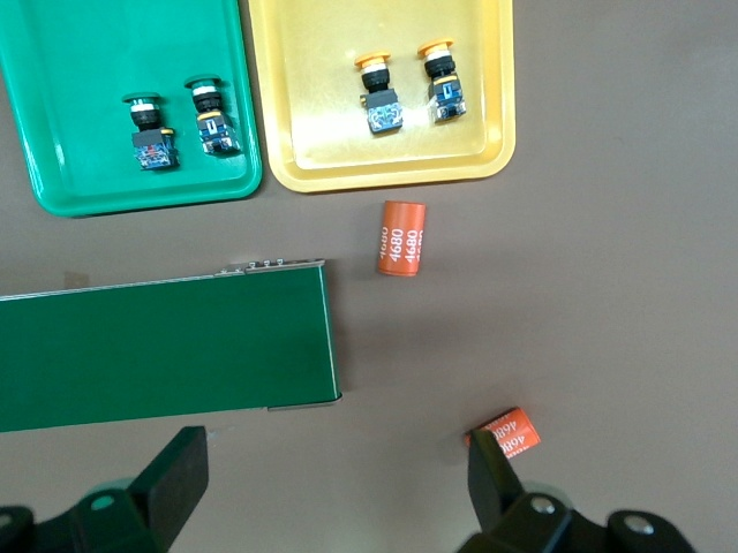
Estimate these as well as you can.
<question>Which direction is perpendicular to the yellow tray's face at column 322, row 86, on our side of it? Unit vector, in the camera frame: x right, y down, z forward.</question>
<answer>[0.00, 0.20, -0.98]</answer>
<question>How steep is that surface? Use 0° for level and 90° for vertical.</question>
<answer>0°</answer>
